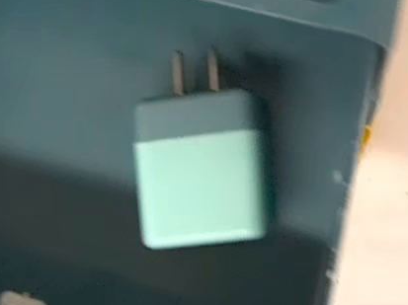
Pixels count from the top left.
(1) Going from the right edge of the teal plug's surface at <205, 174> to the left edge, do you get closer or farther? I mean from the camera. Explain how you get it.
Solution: Normal (right, down, forward): (-0.18, -0.10, -0.98)
Result: Farther
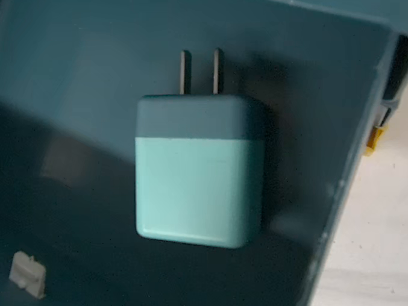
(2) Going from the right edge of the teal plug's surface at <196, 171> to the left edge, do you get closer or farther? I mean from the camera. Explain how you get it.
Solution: Normal (right, down, forward): (-0.32, 0.04, -0.95)
Result: Farther
